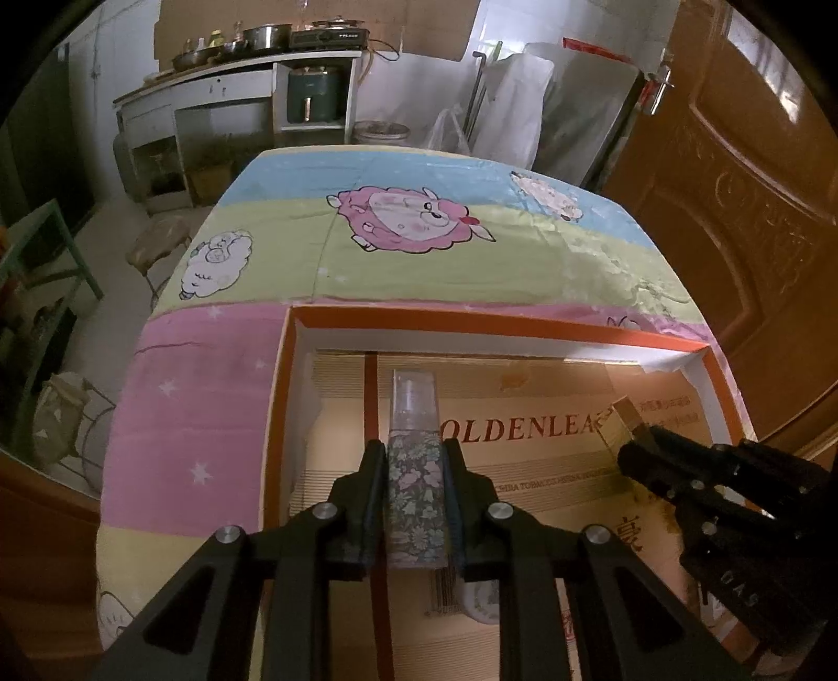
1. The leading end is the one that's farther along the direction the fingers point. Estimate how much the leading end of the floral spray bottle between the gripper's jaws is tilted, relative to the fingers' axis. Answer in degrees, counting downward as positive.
-36
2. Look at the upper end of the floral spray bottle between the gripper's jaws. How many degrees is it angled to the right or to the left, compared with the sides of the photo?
Left by 1 degree.
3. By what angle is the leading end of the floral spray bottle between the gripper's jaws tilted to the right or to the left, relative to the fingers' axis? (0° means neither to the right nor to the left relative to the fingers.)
Left by 1 degree.
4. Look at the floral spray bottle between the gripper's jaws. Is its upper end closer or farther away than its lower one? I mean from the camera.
Farther away.
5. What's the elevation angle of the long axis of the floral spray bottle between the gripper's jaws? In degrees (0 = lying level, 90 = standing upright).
5 degrees.
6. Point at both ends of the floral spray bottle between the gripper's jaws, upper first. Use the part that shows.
x=413, y=368 and x=415, y=570
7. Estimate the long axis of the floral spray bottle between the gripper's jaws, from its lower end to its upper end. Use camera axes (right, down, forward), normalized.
[-0.02, -0.73, 0.69]
